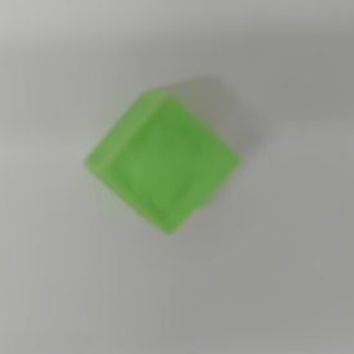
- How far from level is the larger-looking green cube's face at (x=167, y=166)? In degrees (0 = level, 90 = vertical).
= 1°
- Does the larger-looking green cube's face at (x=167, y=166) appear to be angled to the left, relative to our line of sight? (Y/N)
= N
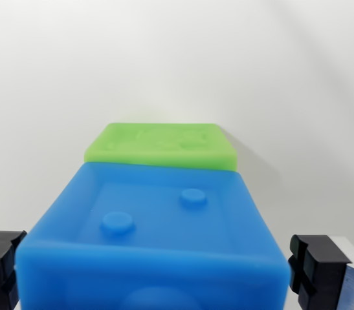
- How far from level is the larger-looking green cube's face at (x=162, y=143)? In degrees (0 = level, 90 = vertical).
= 87°
